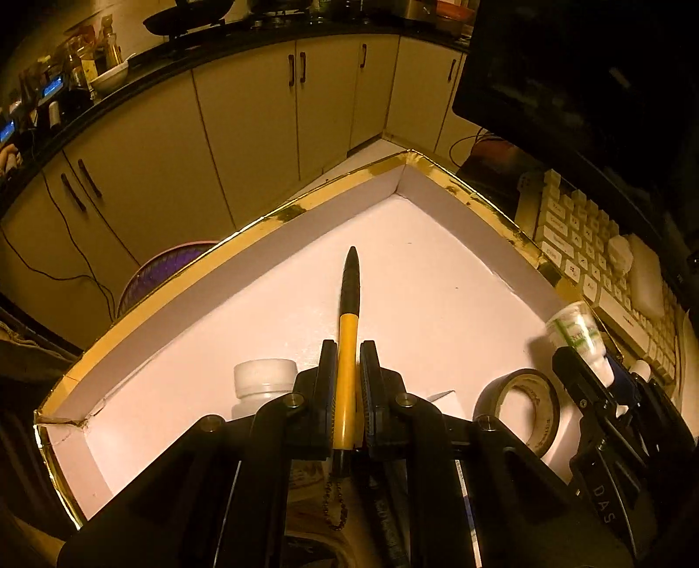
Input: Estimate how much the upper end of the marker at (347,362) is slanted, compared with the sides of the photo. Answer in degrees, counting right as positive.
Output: 3
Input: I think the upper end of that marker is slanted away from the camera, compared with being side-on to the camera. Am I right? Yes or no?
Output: yes
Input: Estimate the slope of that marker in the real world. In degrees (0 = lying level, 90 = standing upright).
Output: 10°
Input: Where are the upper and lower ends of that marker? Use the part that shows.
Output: (352,246) and (341,478)
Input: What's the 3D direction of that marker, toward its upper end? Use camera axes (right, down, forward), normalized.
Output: (0.04, -0.77, 0.64)
